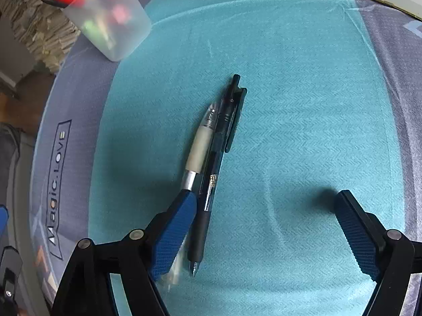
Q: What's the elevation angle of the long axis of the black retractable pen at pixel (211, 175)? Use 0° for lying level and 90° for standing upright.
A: 1°
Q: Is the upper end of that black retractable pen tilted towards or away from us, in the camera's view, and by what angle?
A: 4° away from us
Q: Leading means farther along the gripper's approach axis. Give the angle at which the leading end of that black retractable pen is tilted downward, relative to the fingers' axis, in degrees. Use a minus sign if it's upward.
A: -58
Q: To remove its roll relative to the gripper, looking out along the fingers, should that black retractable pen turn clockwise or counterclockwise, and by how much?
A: Turn it 13° counterclockwise
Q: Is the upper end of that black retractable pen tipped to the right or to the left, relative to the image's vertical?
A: To the right
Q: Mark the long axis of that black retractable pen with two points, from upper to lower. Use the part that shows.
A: (240, 75) and (191, 276)
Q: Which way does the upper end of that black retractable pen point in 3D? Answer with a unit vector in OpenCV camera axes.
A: (0.26, -0.96, 0.14)
